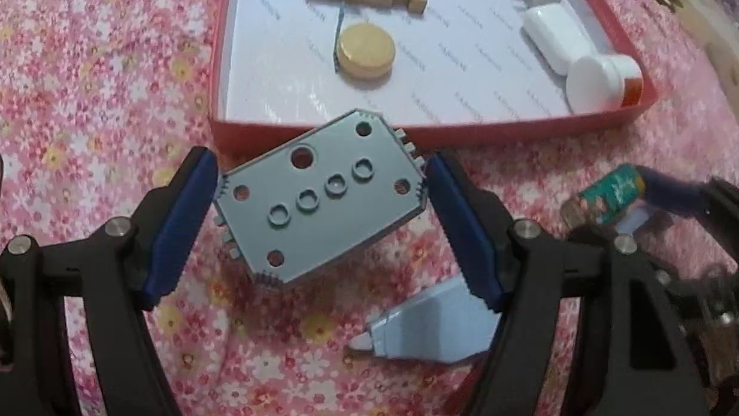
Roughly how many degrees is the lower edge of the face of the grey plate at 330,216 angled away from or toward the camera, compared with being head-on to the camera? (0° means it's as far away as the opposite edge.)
Toward by 6°.

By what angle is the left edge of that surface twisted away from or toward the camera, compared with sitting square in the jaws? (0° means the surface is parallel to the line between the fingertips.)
0°.

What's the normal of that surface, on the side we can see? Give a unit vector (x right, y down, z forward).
(0.14, -0.13, -0.98)

